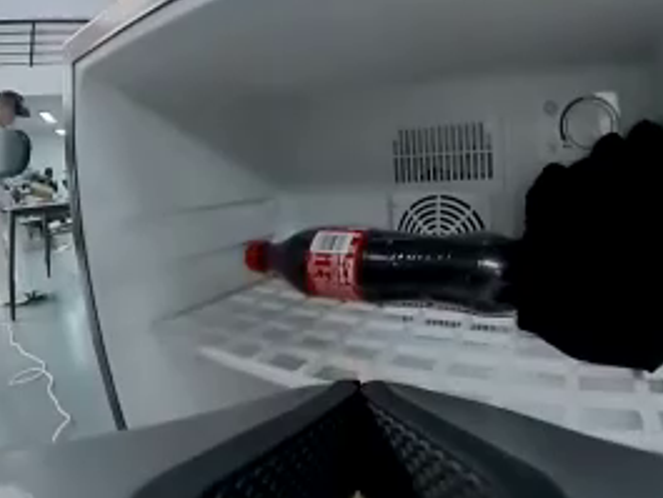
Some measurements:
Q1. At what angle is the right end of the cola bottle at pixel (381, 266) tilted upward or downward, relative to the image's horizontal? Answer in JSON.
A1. {"direction": "down", "degrees": 3}

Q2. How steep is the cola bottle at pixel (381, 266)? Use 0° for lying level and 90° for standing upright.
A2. 0 deg

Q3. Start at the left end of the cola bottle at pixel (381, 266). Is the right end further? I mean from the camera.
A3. No

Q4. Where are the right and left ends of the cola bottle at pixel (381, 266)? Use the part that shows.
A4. (518, 272) and (245, 257)

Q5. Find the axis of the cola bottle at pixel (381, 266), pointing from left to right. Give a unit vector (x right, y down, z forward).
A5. x=0.88, y=0.04, z=-0.47

